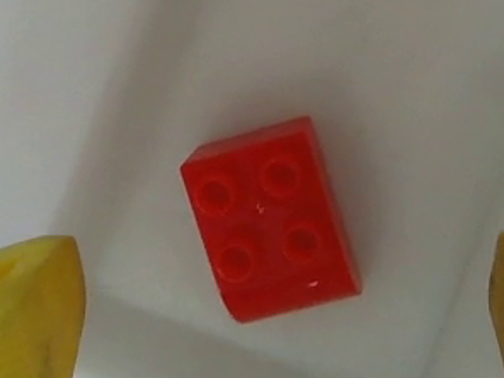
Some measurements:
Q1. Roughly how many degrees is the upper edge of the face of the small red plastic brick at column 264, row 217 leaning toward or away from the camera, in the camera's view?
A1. Toward the camera by 18 degrees.

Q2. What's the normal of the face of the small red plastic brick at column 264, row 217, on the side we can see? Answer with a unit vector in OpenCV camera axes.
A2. x=-0.09, y=0.27, z=-0.96

